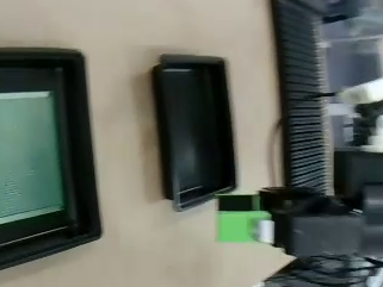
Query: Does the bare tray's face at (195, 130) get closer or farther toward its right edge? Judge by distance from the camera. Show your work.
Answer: Normal (right, down, forward): [0.79, -0.01, -0.62]
Result: farther
